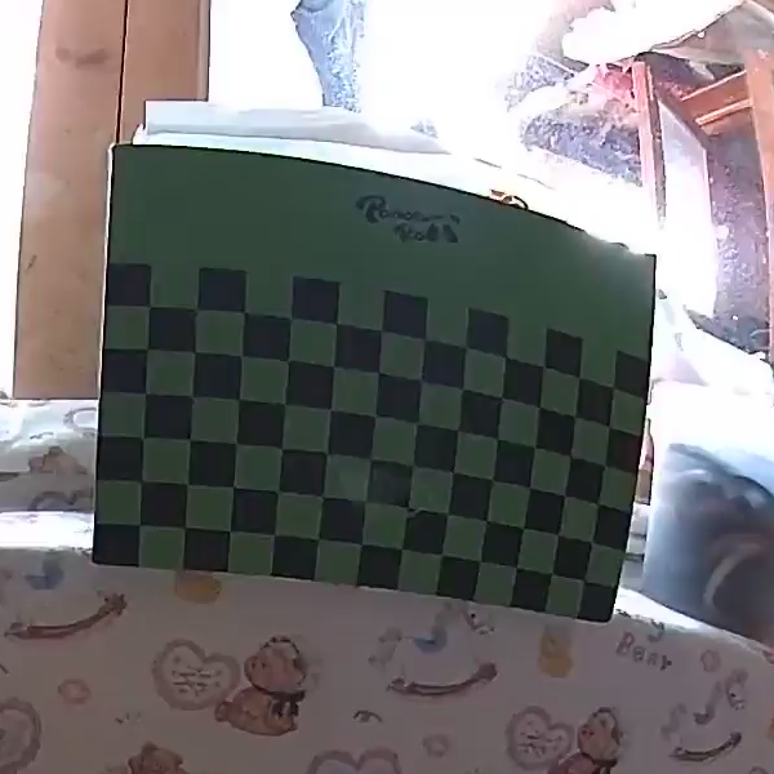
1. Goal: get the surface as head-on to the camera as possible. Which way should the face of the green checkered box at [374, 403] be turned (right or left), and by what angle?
Turn it left by 15°.
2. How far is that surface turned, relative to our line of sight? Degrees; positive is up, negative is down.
0
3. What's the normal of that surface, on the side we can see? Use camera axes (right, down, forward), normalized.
x=0.28, y=-0.02, z=-0.96
